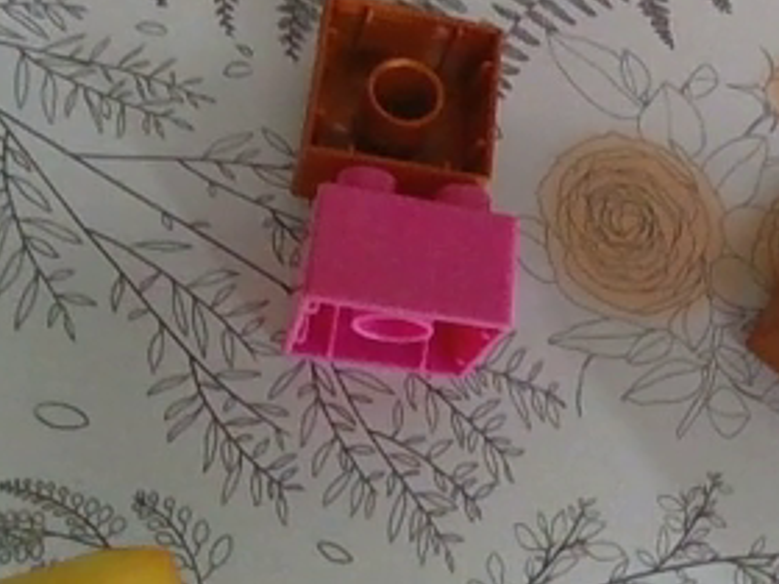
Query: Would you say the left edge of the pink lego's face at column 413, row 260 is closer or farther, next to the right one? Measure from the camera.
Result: closer
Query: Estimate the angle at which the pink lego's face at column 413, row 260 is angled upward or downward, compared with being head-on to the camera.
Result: 20 degrees upward
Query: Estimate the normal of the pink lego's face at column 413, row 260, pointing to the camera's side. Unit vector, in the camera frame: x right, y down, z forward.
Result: [0.15, -0.31, -0.94]
